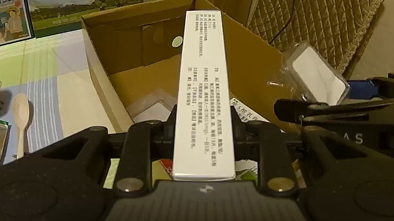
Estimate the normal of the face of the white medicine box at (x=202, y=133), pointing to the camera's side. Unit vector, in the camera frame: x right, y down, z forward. x=-0.03, y=-0.64, z=-0.77
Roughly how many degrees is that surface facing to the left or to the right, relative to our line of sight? 1 degree left.
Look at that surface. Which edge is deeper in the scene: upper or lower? Upper.
